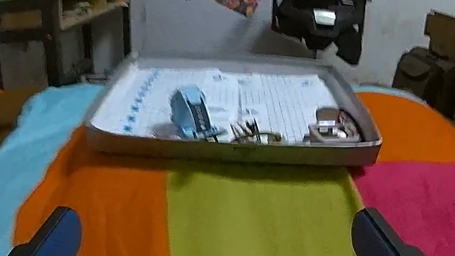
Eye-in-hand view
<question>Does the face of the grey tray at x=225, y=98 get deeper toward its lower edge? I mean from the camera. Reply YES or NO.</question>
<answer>NO</answer>
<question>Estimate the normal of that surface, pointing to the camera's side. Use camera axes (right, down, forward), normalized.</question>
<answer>x=0.07, y=-0.85, z=-0.52</answer>
